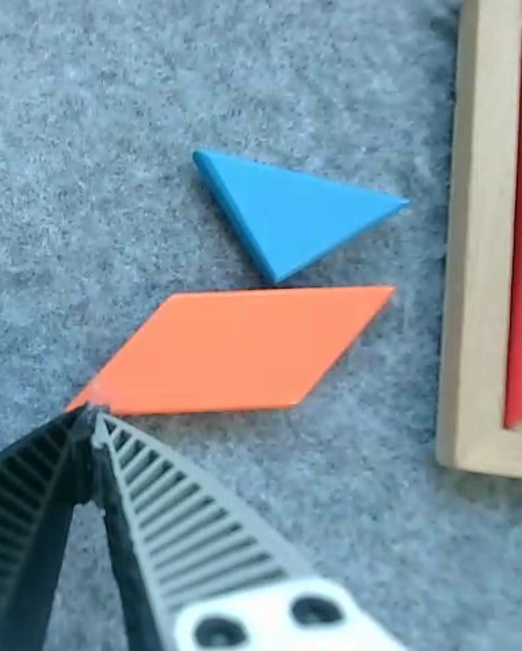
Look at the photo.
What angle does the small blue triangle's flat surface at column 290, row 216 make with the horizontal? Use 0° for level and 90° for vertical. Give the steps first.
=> Normal (right, down, forward): [0.21, -0.05, -0.98]
Up: [0.23, -0.10, -0.97]
Result: 3°
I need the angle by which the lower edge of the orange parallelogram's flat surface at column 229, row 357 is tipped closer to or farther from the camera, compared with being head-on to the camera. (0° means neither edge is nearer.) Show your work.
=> Normal (right, down, forward): [0.22, -0.10, -0.97]
Result: 3° closer
